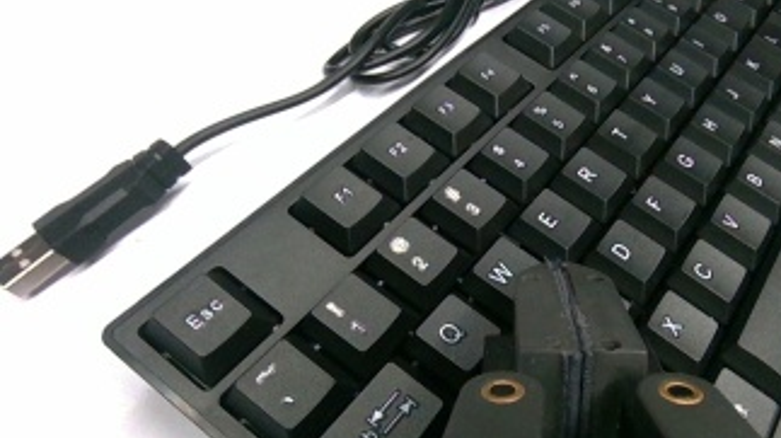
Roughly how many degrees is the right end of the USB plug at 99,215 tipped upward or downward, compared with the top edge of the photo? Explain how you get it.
Ends: right 180,154; left 4,286
Result: Upward by 37 degrees

